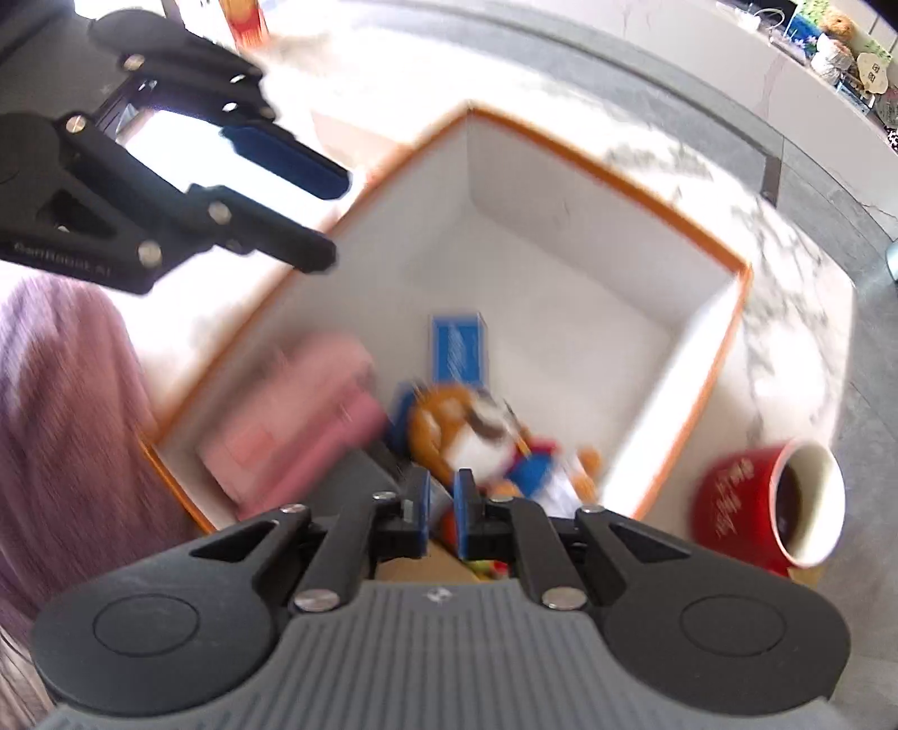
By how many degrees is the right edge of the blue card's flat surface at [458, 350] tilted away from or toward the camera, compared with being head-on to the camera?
2 degrees toward the camera
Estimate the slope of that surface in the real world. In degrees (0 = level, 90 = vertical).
3 degrees
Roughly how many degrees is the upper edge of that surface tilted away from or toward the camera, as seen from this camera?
24 degrees away from the camera
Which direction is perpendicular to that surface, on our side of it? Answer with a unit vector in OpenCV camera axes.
x=-0.05, y=-0.37, z=-0.93
